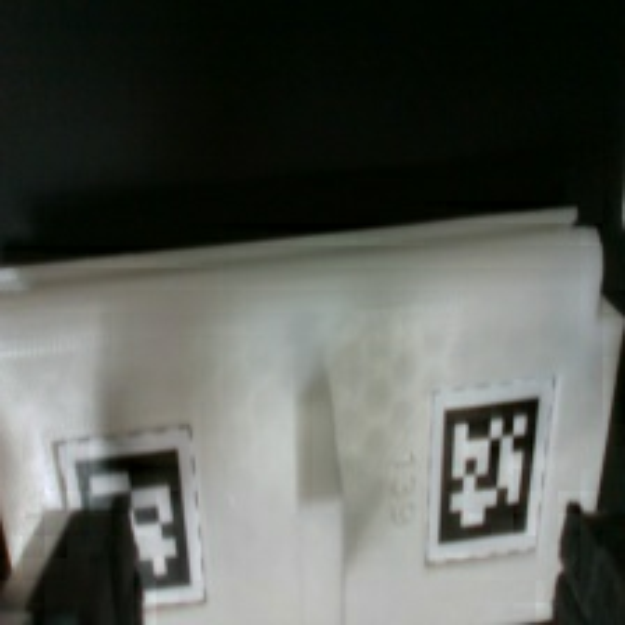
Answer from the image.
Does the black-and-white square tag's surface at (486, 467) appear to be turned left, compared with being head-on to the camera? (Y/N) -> N
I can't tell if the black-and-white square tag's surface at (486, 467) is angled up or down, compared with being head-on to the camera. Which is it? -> Down
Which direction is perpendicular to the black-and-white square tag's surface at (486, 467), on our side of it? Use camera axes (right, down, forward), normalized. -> (0.07, 0.40, -0.91)
